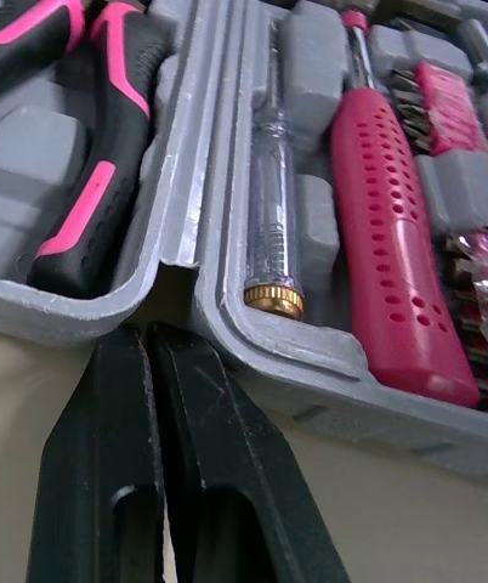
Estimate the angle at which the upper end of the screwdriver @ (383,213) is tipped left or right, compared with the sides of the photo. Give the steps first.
Ends: upper (347,11); lower (417,408)
Result: 10 deg left
